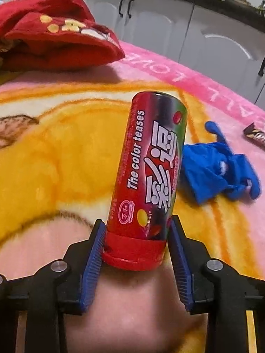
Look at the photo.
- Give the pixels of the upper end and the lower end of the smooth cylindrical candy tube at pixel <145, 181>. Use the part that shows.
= <159, 91> and <130, 271>
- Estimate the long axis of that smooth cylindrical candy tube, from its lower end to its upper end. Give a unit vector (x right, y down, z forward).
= x=0.16, y=-0.98, z=0.11
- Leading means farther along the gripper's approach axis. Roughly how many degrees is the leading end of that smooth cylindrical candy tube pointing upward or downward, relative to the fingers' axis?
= 68 deg up
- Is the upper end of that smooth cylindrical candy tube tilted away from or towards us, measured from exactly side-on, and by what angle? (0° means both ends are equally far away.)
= 7 deg away
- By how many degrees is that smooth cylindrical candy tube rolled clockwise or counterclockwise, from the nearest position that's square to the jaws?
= 10 deg CW
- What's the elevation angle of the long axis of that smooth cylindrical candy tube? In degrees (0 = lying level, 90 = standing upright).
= 35 deg
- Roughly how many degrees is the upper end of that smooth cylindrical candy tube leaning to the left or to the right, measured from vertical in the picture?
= 9 deg right
